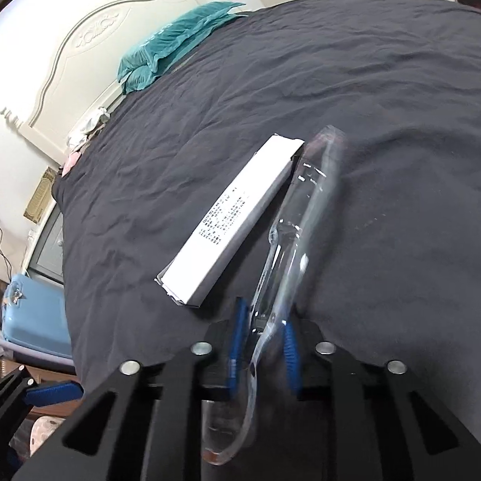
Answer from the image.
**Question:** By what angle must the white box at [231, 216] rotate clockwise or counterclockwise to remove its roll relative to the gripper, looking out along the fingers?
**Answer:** turn it CCW by 35 degrees

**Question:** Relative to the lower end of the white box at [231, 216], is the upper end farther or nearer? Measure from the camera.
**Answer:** farther

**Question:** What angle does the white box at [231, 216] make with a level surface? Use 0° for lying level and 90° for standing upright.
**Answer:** 2 degrees

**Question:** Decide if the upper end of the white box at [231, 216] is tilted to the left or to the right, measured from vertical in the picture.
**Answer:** right

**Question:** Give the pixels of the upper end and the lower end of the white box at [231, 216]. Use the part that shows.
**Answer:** [292, 132] and [175, 302]

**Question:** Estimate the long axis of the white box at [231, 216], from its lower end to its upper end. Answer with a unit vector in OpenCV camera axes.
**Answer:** x=0.54, y=-0.83, z=0.15

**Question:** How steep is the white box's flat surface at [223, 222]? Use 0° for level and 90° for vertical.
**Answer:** 4 degrees

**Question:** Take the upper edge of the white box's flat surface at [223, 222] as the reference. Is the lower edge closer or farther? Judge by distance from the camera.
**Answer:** closer

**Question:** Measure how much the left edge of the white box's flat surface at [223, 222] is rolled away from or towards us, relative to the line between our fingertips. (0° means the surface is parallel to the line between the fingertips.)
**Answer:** away by 23 degrees

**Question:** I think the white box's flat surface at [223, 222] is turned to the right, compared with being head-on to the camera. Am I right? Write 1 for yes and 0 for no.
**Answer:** 0

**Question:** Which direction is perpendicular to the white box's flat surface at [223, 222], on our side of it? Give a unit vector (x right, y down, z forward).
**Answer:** x=-0.45, y=-0.45, z=-0.77

